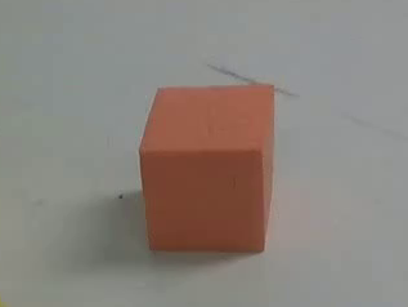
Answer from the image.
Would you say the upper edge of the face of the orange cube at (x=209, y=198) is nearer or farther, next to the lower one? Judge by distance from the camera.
nearer

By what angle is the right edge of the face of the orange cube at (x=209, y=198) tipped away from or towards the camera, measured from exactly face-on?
8 deg towards

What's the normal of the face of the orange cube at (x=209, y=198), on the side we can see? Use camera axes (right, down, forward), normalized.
(-0.11, 0.56, -0.82)

